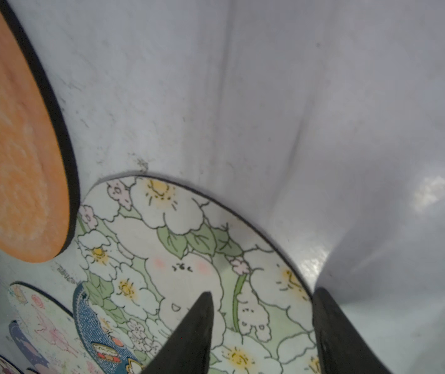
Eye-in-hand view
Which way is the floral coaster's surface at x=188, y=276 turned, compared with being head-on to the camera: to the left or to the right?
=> to the left
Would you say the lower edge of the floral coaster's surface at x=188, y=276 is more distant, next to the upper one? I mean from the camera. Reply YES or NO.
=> YES
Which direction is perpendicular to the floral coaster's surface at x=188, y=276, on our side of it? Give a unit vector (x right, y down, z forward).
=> x=-0.48, y=0.39, z=-0.79
